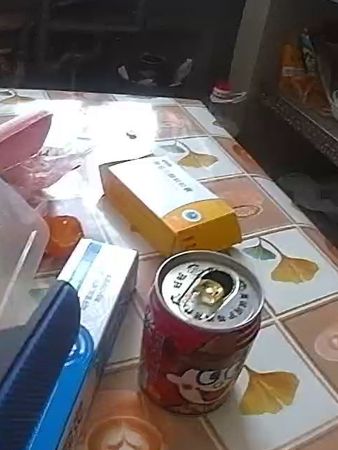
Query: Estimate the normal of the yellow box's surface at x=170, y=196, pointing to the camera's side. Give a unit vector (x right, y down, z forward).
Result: [0.14, -0.78, -0.61]
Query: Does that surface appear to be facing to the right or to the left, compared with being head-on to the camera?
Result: right
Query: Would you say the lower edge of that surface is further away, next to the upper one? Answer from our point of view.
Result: no
